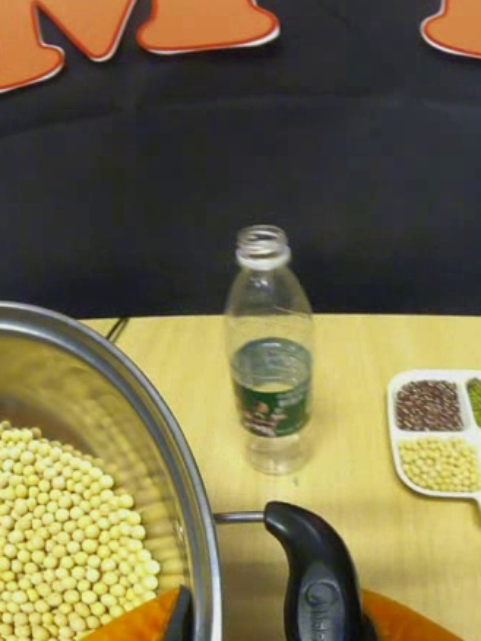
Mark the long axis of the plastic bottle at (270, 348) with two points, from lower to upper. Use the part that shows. (279, 472) and (260, 225)
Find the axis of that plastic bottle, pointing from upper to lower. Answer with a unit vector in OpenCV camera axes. [0.09, 0.91, 0.40]
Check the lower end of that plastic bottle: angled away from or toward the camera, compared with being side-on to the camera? away
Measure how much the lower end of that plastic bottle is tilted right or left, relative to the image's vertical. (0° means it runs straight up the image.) right by 4 degrees
